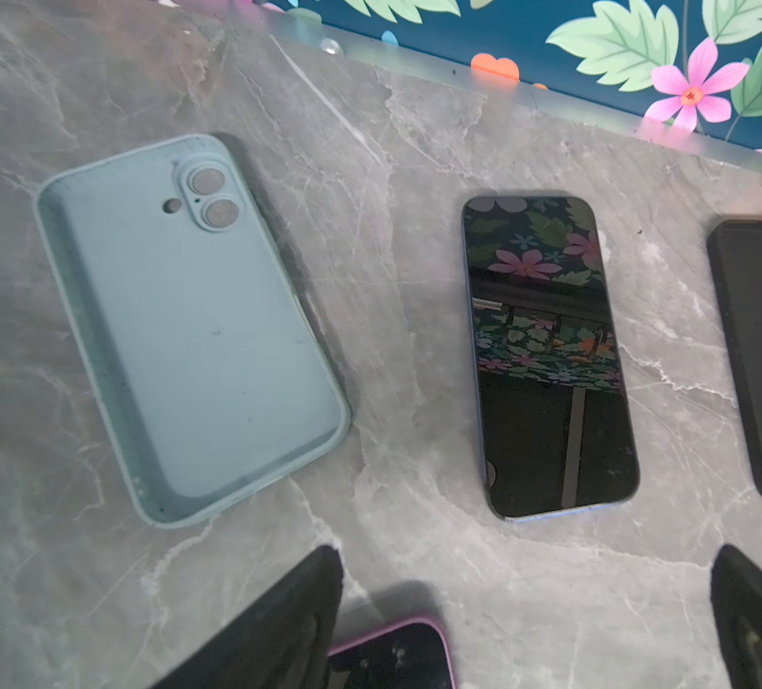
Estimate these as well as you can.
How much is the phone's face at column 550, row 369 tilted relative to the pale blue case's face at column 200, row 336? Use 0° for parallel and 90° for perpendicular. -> 1°.
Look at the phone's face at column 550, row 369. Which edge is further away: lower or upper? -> Upper.
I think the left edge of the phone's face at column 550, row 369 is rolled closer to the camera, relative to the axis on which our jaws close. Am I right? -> Yes.
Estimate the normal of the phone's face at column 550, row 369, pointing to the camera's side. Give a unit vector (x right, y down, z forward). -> x=-0.17, y=-0.29, z=-0.94
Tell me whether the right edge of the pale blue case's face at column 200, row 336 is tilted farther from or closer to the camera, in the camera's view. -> Closer.
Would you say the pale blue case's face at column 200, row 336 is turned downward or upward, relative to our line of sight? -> Up.
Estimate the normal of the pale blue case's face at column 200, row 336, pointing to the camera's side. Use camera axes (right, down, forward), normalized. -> x=-0.14, y=-0.30, z=-0.94
